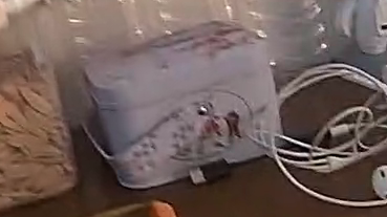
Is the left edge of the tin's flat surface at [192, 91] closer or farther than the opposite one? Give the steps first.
Normal (right, down, forward): (0.31, 0.07, -0.95)
Result: closer
